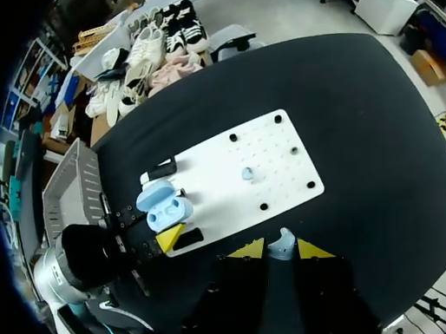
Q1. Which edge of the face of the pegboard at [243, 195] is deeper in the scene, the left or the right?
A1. left

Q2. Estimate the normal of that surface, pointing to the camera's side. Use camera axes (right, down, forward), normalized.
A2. [-0.25, -0.19, -0.95]

